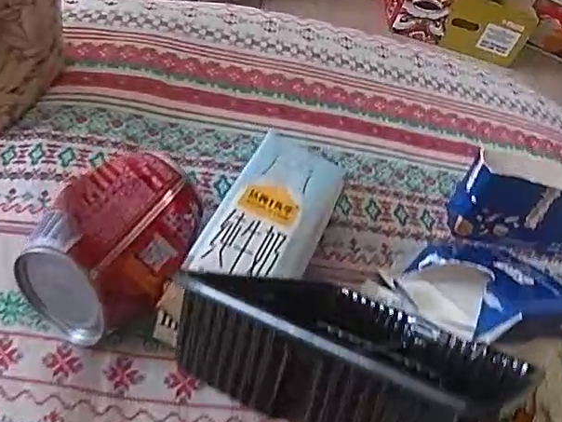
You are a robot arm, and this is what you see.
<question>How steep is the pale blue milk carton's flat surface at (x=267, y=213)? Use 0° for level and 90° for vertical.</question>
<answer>1°</answer>
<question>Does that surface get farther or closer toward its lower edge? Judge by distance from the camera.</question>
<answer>closer</answer>
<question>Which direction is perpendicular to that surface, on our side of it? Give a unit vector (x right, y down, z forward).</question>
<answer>x=0.22, y=-0.59, z=-0.77</answer>
